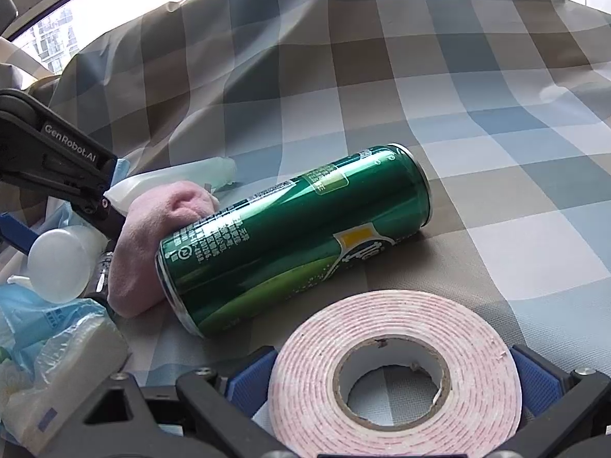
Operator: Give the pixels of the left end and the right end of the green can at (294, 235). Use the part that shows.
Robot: (168, 300) and (425, 175)
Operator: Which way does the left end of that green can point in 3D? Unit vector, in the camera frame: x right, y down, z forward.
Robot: [-0.88, 0.42, -0.21]
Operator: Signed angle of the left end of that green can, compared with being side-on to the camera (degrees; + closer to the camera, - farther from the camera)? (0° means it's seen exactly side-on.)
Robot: 12
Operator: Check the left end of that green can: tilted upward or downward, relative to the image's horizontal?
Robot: down
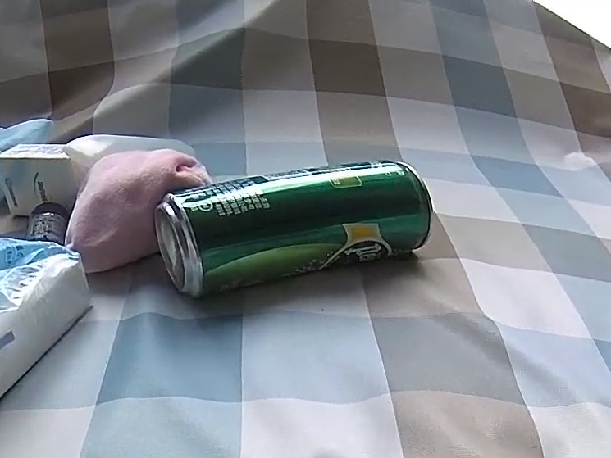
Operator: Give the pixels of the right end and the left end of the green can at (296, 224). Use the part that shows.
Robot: (431, 204) and (161, 253)
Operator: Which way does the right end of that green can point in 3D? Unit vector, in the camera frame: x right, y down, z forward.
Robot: [0.88, -0.19, 0.43]
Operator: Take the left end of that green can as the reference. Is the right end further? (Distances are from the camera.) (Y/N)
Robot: Y
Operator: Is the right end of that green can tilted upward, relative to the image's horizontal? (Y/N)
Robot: Y
